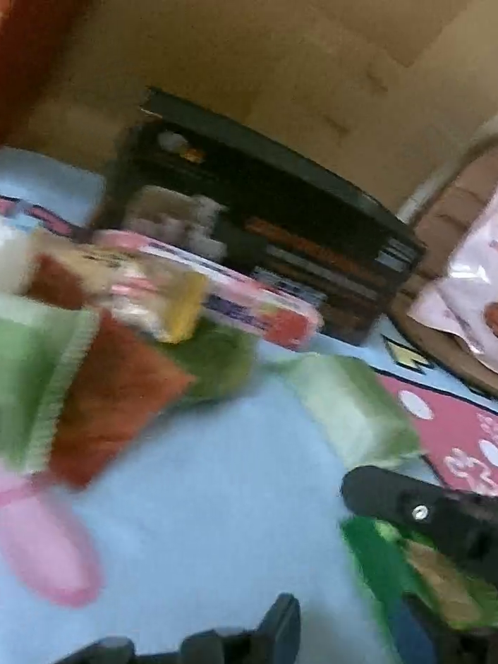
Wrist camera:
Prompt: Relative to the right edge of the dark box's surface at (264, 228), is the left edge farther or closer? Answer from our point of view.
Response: Closer

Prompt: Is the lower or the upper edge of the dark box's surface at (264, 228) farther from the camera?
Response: Lower

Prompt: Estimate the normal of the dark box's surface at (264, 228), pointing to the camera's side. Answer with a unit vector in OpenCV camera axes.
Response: x=0.21, y=0.52, z=-0.83

